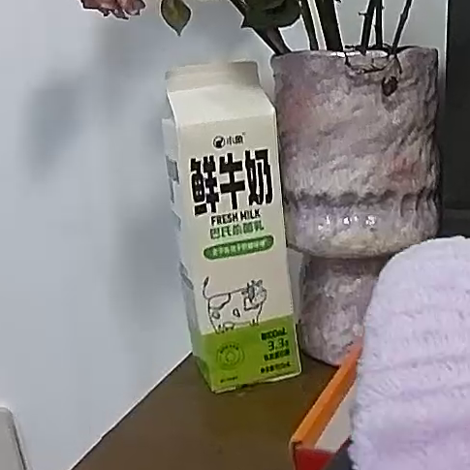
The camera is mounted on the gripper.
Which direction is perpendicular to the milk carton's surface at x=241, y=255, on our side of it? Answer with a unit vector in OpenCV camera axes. (0.23, 0.20, -0.95)
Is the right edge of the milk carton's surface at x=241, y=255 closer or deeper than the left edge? deeper
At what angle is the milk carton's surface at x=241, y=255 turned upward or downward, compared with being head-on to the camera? 13° down
